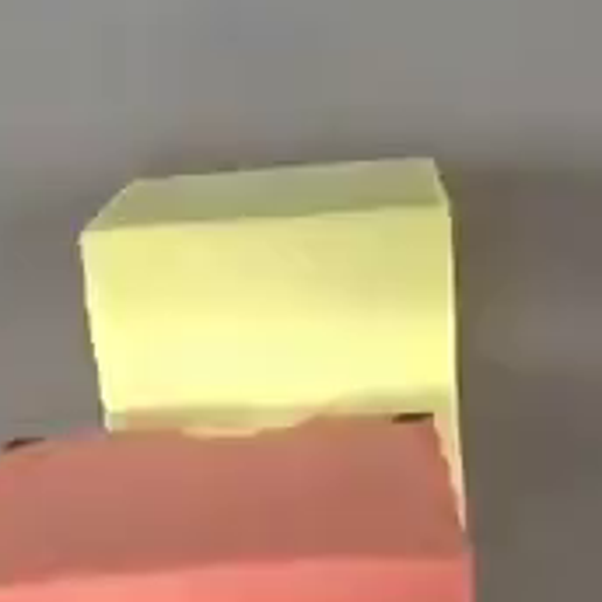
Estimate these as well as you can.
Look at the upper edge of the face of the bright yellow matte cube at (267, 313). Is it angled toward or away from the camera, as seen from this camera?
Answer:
Toward
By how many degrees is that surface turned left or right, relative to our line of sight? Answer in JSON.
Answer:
{"direction": "left", "degrees": 4}
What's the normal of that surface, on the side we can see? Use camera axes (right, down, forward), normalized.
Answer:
[-0.05, 0.23, -0.97]
